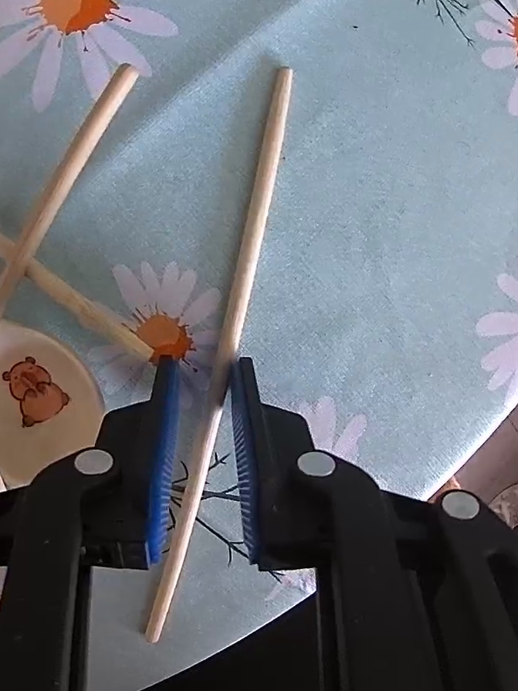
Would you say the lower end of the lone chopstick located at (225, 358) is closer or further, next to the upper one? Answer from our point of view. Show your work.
Ends: lower (153, 643); upper (285, 66)
Axis, upper to lower (right, down, forward): (-0.22, 0.96, 0.19)
Result: Further.
